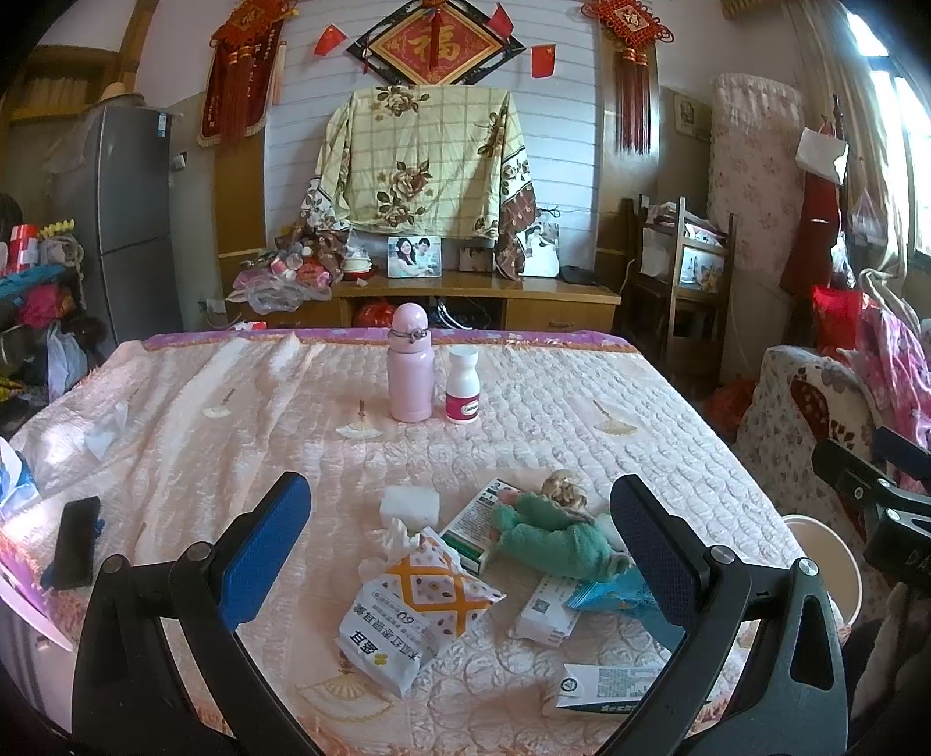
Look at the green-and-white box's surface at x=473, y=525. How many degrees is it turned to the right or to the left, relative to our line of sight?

To the right by 4°.

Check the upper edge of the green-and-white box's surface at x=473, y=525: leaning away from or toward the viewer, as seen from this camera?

Away from the viewer.

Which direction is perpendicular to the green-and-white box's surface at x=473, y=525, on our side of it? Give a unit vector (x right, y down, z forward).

x=0.04, y=-0.88, z=-0.46

